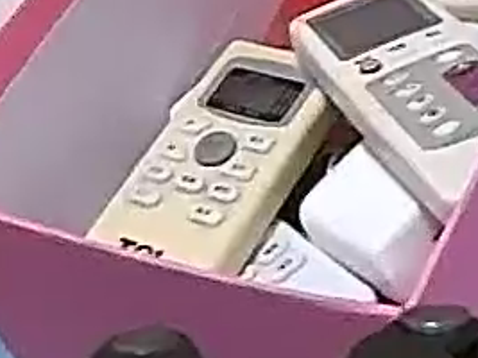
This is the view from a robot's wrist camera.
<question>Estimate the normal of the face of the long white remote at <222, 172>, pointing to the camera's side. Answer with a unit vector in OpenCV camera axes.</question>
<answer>x=-0.27, y=-0.70, z=-0.67</answer>
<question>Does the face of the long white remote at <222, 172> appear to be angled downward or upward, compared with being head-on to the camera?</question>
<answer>Up</answer>
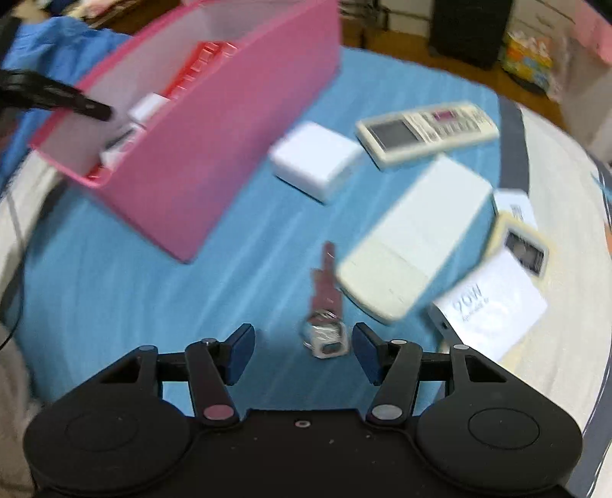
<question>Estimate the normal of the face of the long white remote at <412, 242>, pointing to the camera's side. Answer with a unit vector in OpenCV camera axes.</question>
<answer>x=-0.07, y=-0.42, z=-0.91</answer>
